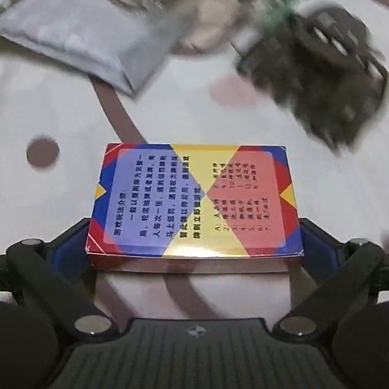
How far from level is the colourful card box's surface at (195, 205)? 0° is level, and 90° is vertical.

7 deg

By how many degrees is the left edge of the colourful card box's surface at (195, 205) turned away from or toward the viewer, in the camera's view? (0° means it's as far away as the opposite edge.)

0 deg

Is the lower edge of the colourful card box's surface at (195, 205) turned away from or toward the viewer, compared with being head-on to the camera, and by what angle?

24 deg toward the viewer

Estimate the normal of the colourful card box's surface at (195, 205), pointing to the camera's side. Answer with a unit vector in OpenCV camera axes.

[0.00, -0.44, -0.90]

